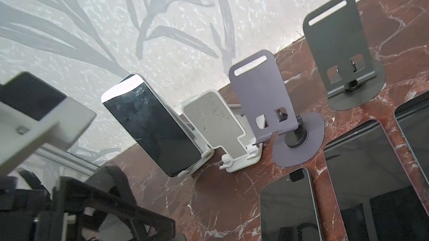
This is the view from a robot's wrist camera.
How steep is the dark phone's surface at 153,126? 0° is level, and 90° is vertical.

62 degrees.

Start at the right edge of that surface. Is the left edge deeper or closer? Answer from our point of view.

Deeper.

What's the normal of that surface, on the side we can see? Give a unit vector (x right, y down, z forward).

x=-0.25, y=0.15, z=-0.96

